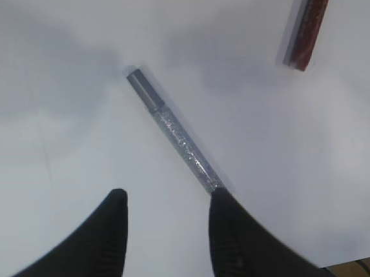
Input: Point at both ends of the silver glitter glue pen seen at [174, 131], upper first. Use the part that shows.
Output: [131, 72] and [218, 191]
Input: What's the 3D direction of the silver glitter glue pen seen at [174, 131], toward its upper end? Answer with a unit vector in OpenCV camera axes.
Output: [-0.56, -0.77, -0.30]
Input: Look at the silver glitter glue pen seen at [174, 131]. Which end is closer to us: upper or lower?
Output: The upper end
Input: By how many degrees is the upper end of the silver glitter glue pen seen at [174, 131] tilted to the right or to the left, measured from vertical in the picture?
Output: To the left by 36 deg
